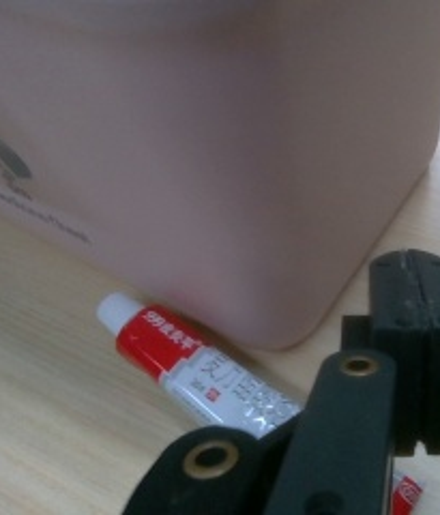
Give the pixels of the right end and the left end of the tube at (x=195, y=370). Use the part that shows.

(x=283, y=434) and (x=103, y=301)

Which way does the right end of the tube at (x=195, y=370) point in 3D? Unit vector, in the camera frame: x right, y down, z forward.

x=0.71, y=0.47, z=-0.52

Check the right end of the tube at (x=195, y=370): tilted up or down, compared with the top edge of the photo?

down

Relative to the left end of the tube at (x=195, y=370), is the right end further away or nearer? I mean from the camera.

nearer

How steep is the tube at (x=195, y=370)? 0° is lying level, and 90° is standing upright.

5°

